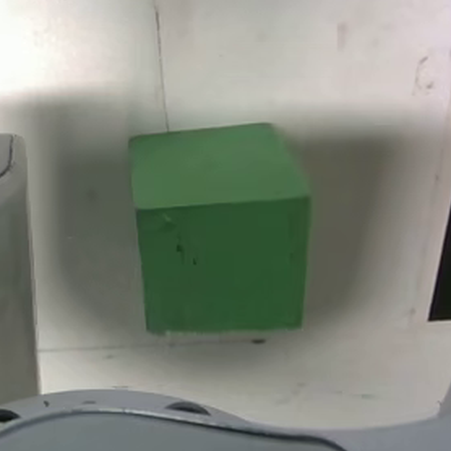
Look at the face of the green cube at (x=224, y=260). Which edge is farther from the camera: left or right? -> Right.
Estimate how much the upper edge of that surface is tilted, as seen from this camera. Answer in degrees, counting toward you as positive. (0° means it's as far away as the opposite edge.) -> 36
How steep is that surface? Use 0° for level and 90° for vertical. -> 1°.
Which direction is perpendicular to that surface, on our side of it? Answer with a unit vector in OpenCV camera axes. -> [0.16, 0.54, -0.83]
